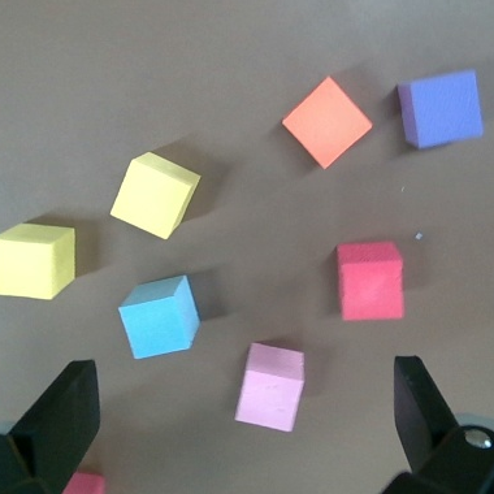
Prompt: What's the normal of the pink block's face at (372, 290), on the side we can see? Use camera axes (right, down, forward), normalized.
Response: (-0.11, 0.31, -0.94)

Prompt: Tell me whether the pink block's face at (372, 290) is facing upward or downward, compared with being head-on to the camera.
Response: Down.

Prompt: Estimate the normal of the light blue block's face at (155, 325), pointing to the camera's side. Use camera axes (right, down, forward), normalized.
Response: (-0.10, 0.30, -0.95)

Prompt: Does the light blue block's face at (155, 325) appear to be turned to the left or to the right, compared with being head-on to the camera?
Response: Left.

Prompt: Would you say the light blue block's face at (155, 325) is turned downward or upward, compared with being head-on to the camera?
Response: Down.

